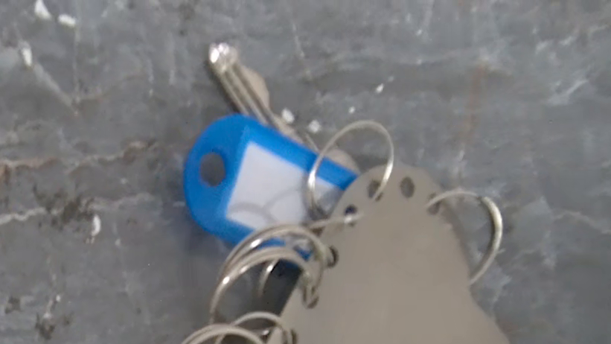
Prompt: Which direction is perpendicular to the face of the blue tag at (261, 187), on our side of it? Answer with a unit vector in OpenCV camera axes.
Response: x=0.61, y=-0.13, z=-0.78

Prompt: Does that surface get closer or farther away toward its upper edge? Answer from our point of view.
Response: Farther away.

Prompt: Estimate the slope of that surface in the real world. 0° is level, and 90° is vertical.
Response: 16 deg.

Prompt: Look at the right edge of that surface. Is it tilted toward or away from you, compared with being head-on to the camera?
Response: Away.

